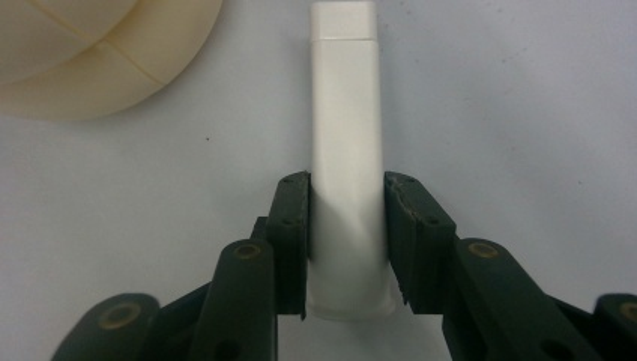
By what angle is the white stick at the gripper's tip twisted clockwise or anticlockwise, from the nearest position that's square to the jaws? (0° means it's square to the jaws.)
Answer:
3 degrees anticlockwise.
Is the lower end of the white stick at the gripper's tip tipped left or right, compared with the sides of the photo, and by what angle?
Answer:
2 degrees right.
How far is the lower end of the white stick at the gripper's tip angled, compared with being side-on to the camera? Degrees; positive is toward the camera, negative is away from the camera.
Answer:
-1
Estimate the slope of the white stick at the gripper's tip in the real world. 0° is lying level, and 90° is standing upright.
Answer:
2 degrees.
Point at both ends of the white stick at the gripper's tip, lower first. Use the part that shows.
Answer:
(350, 319) and (339, 0)
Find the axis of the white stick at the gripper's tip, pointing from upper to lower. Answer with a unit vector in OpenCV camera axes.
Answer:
x=0.04, y=1.00, z=0.07
